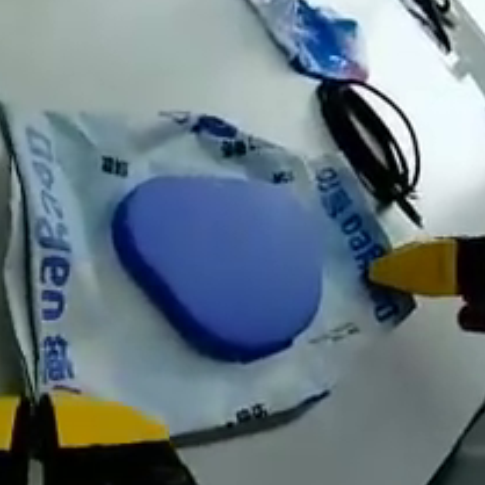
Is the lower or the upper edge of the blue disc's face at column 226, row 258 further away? Upper.
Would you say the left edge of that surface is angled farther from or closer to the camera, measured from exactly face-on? Closer.
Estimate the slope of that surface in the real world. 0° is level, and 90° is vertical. 3 deg.
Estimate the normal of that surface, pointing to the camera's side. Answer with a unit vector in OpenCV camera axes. x=0.65, y=-0.40, z=-0.64
